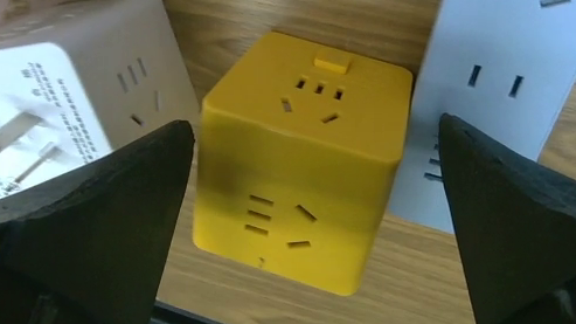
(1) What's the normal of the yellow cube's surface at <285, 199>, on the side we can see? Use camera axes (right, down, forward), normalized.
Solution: x=-0.28, y=0.57, z=-0.77
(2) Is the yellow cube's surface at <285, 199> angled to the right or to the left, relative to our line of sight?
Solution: Left.
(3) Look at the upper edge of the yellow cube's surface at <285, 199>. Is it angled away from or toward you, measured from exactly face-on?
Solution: Toward.
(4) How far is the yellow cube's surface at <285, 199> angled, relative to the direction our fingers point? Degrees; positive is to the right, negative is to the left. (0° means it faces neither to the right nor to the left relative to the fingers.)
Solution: -13
